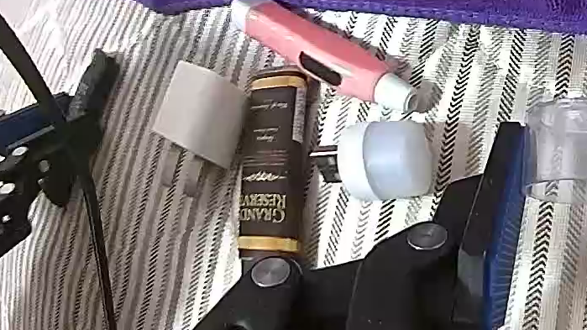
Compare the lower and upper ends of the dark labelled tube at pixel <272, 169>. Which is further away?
Upper.

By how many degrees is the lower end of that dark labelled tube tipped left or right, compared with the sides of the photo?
Left by 3 degrees.

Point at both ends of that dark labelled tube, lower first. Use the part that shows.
<270, 273> and <282, 66>

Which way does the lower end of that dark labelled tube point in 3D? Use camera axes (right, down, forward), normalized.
[-0.08, 0.96, -0.27]

